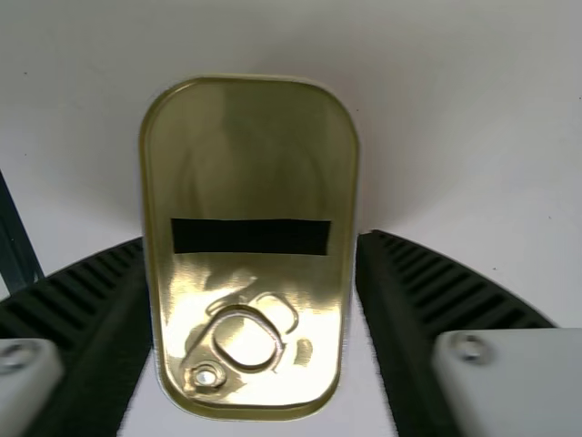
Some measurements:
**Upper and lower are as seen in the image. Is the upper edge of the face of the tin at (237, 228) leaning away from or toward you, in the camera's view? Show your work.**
Normal (right, down, forward): x=-0.01, y=0.28, z=-0.96
Result: Toward.

